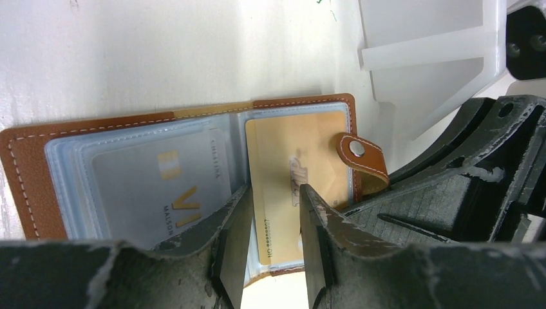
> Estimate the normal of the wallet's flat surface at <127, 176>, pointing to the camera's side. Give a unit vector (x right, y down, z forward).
[0.52, 0.10, -0.85]
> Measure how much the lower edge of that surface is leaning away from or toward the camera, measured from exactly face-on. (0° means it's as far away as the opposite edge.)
Away from the camera by 10 degrees.
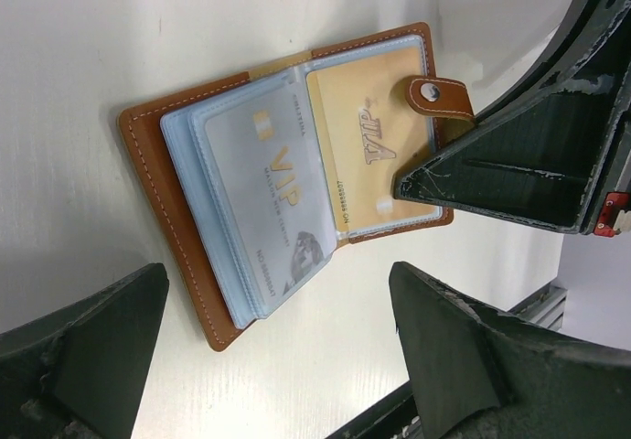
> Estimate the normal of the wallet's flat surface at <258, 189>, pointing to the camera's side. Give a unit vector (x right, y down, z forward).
[0.73, 0.16, -0.67]
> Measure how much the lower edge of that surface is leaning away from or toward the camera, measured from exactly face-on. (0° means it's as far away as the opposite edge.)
Away from the camera by 8 degrees.
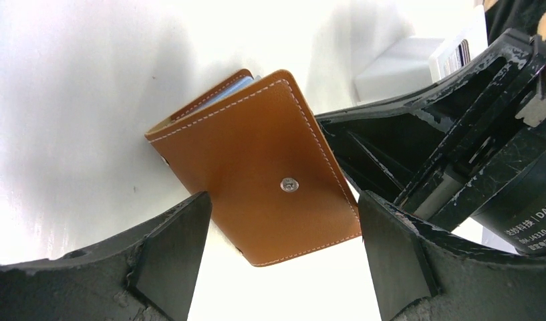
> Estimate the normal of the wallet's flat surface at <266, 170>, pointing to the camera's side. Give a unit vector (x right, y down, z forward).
[-0.06, 0.45, -0.89]
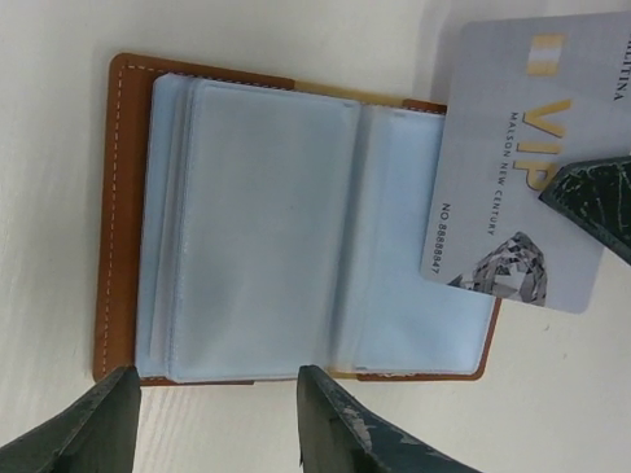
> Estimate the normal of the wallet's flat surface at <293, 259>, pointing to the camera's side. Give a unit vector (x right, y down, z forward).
[0.45, 0.16, -0.88]
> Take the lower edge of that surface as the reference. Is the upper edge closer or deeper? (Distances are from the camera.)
Closer.
